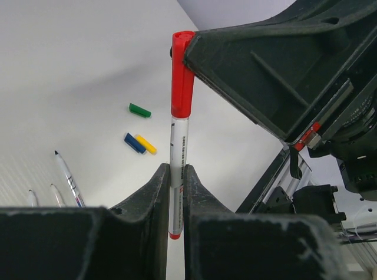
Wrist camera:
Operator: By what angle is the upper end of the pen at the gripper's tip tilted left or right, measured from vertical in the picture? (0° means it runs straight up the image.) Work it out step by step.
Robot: Ends: upper 183,31; lower 174,239
Result: 3 degrees right.
